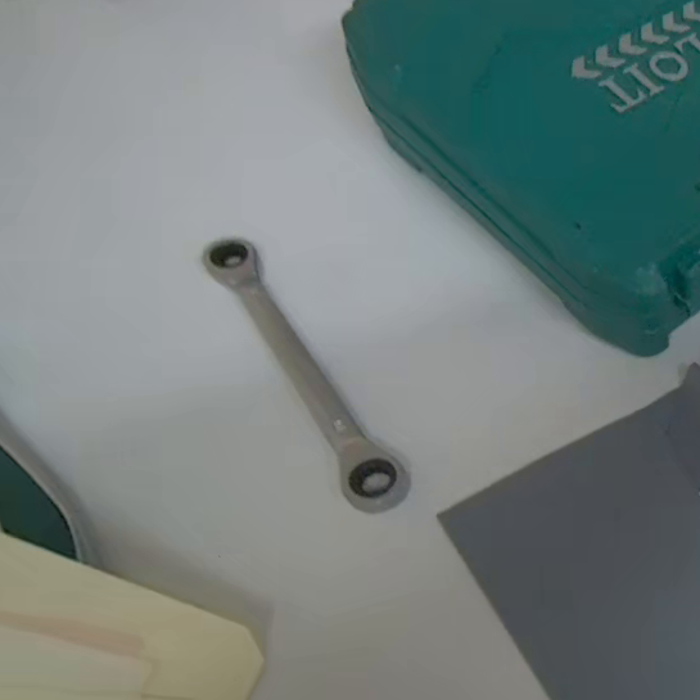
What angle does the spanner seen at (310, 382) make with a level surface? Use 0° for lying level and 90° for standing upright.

0 deg.

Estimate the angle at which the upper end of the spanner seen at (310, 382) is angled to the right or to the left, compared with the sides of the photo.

To the left by 34 deg.

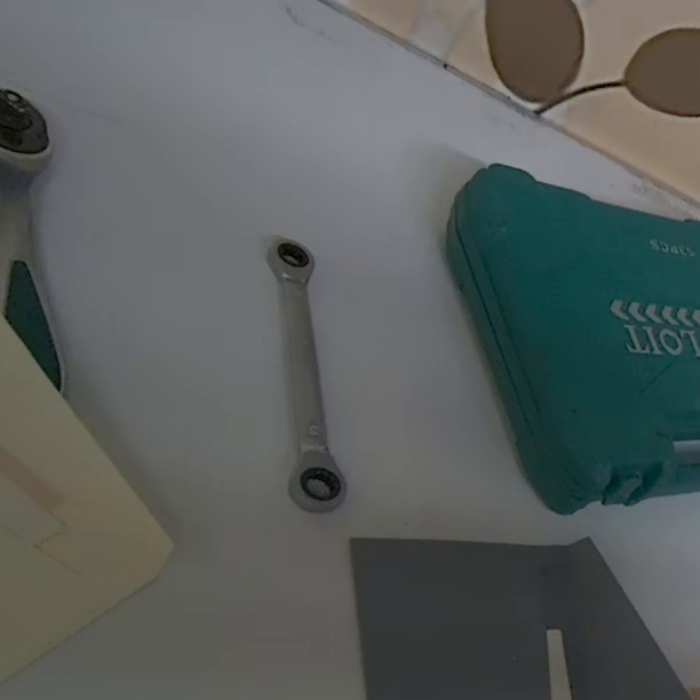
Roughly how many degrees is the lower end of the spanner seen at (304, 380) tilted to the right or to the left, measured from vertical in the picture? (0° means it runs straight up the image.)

To the right by 7 deg.

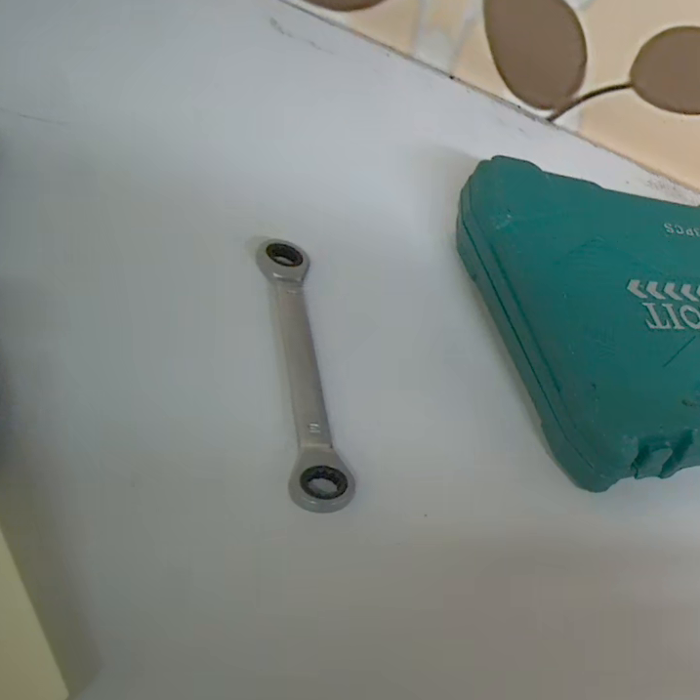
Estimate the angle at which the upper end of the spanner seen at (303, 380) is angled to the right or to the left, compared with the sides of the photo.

To the left by 10 deg.

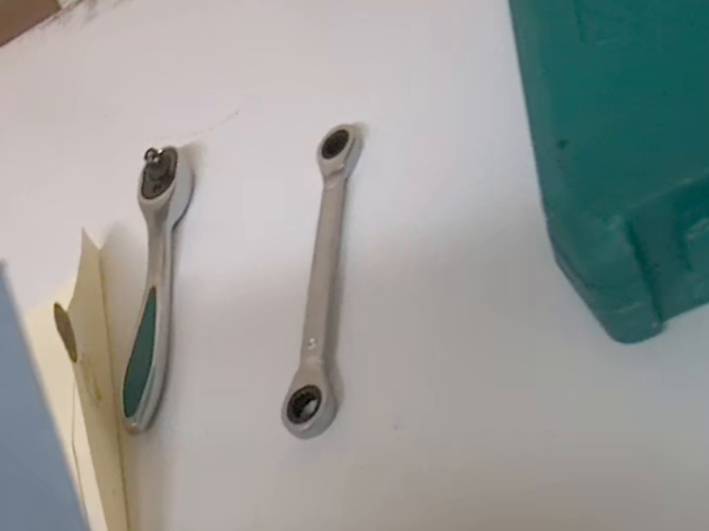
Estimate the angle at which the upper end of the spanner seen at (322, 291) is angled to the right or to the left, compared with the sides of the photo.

To the right by 6 deg.

